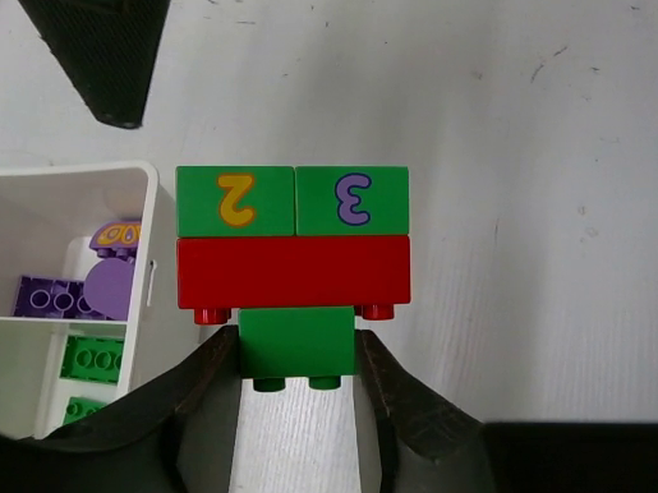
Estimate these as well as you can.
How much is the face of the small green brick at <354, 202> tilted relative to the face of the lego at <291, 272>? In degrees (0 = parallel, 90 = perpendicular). 1 deg
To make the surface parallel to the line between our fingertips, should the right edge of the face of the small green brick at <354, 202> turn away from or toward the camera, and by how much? turn it 7 deg toward the camera
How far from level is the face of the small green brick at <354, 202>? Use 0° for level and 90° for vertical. 25 deg
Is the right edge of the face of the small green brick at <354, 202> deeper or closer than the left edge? deeper
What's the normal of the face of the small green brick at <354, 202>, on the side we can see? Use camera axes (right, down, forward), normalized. (0.14, -0.05, -0.99)
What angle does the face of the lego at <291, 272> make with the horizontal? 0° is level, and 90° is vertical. 25 deg
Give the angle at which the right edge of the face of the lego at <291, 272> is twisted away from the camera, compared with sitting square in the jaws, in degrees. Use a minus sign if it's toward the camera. 7
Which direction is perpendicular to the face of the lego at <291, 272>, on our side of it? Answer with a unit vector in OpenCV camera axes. (0.14, -0.04, -0.99)
